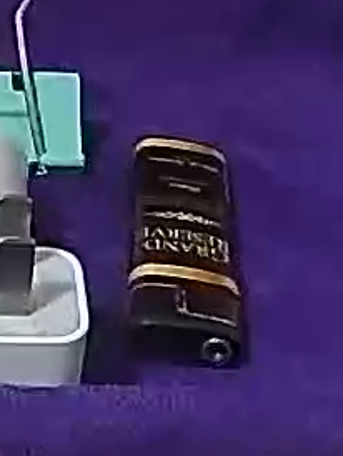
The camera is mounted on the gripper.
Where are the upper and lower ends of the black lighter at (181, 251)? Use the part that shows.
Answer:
(177, 135) and (184, 368)
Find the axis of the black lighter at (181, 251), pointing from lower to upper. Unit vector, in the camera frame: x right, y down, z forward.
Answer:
[0.00, -0.58, 0.82]
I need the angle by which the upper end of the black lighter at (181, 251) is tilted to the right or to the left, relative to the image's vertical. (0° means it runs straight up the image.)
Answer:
2° to the left.
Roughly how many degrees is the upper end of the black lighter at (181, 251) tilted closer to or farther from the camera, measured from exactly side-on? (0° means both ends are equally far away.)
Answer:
54° farther from the camera.
